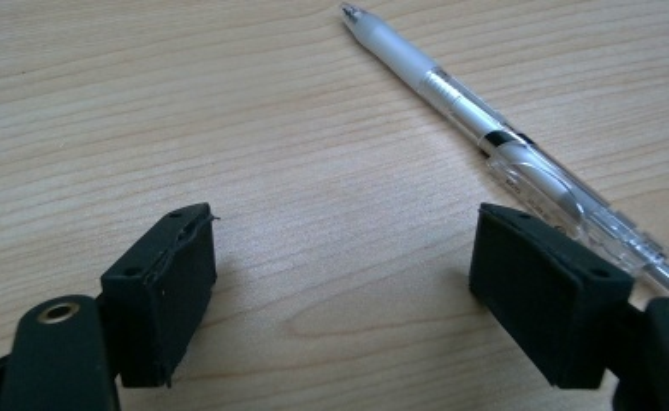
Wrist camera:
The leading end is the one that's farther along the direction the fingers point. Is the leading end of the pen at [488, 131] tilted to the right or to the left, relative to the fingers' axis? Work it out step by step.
Ends: left [343, 3]; right [666, 289]
Axis, right to left (right, down, forward): x=-0.57, y=-0.74, z=0.36
Fingers: x=-0.07, y=-0.30, z=0.95
Result: left
